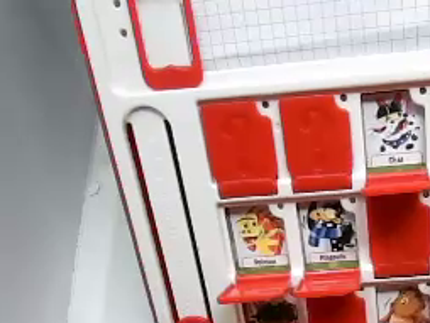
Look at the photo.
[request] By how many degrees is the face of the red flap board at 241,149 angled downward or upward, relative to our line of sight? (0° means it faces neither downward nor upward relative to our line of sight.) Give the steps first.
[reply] Normal (right, down, forward): x=-0.31, y=0.06, z=-0.95
Result: Down by 3°.
